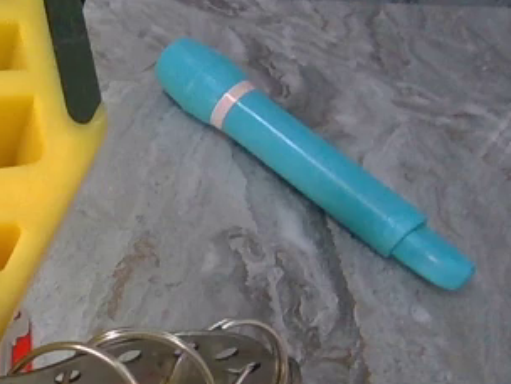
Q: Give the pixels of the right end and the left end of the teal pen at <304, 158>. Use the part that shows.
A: <464, 284> and <165, 49>
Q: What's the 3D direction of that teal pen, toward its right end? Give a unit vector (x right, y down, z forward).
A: x=0.70, y=0.65, z=-0.29
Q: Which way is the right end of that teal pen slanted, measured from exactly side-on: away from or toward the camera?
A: Toward
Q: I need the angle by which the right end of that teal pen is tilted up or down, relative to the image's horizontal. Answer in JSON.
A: {"direction": "down", "degrees": 38}
